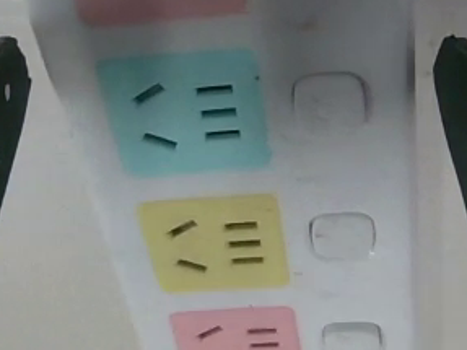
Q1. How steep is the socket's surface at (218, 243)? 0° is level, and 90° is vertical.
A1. 1 deg.

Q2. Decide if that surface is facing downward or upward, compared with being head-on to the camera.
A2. Downward.

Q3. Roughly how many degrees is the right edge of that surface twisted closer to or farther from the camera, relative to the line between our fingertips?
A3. Closer to the camera by 2 deg.

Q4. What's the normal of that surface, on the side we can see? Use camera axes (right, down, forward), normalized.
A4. [-0.05, 0.72, -0.70]

